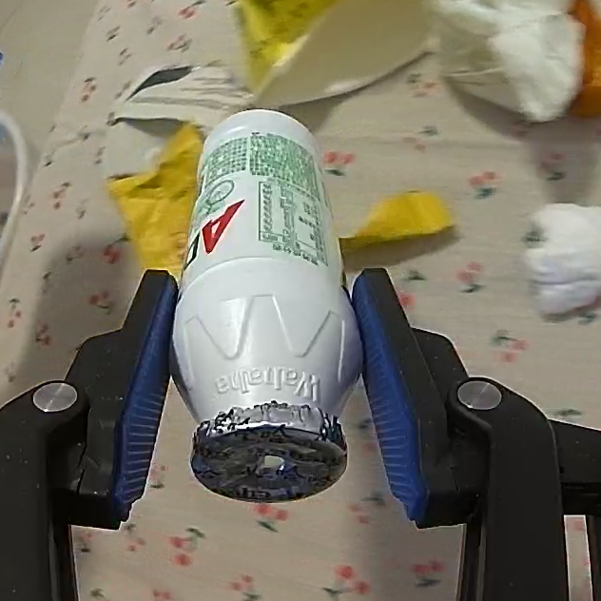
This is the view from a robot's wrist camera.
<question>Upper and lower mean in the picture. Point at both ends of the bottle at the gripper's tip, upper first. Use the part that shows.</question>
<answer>(x=262, y=109) and (x=270, y=503)</answer>
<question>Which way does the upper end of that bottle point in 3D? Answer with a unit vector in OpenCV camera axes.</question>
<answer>(-0.06, -0.81, 0.58)</answer>
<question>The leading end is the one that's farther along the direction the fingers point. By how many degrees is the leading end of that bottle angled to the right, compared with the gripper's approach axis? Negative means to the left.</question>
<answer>-1</answer>
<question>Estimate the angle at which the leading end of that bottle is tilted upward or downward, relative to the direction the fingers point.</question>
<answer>23 deg up.</answer>
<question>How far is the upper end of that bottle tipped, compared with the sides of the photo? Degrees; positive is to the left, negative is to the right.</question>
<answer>1</answer>
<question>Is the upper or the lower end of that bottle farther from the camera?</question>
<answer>Upper.</answer>
